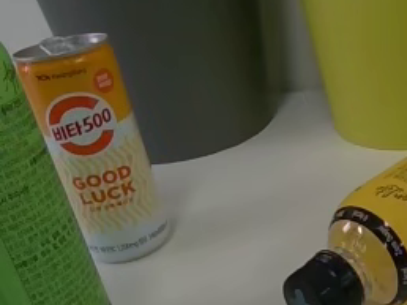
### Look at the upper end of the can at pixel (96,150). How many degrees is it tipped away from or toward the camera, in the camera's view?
Toward the camera by 19°

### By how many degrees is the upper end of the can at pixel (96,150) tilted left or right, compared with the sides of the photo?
Left by 17°

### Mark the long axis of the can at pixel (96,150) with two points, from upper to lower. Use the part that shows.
(61,35) and (130,259)

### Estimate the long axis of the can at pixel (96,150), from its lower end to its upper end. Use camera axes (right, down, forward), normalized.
x=-0.19, y=-0.92, z=-0.34

